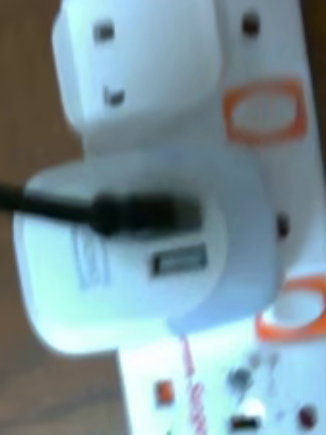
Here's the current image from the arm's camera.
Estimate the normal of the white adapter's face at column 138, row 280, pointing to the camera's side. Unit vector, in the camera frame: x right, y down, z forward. [-0.22, 0.05, -0.97]
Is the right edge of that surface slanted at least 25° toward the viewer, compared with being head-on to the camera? No.
